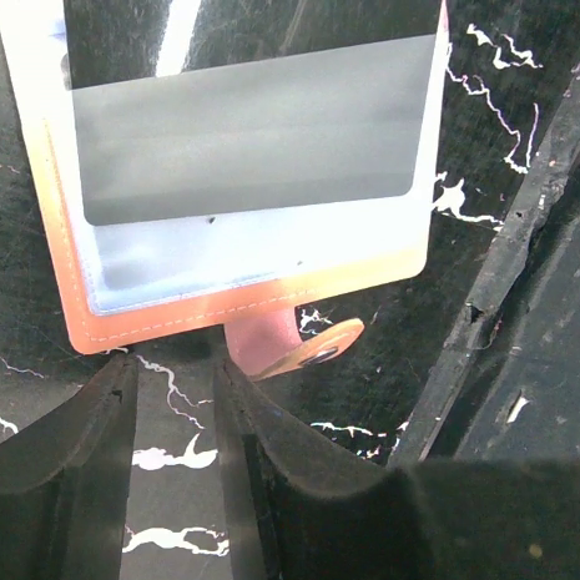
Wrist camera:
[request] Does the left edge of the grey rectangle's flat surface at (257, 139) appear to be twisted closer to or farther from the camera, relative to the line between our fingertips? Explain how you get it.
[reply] Normal (right, down, forward): x=0.43, y=0.34, z=-0.83
Line between the fingertips: x=0.98, y=0.01, z=0.20
Result: Closer
